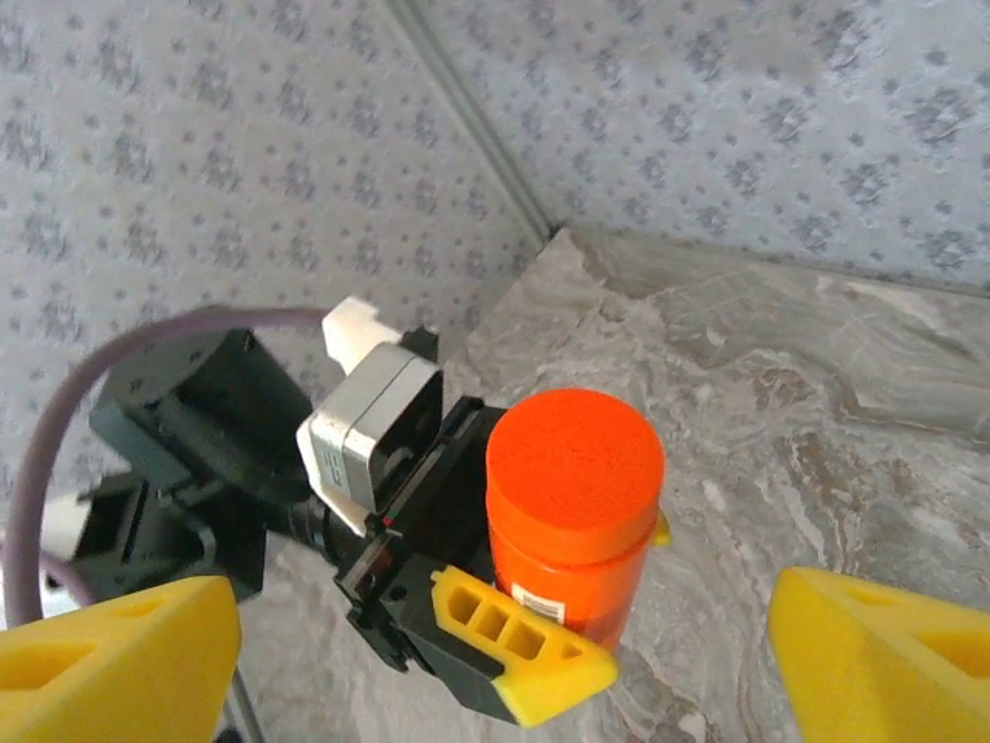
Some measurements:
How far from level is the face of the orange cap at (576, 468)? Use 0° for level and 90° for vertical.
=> 28 degrees
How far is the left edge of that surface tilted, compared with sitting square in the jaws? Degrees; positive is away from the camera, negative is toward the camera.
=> 2
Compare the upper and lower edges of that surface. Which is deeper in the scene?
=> The upper edge
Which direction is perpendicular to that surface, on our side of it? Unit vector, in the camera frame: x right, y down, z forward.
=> x=-0.05, y=-0.65, z=-0.76
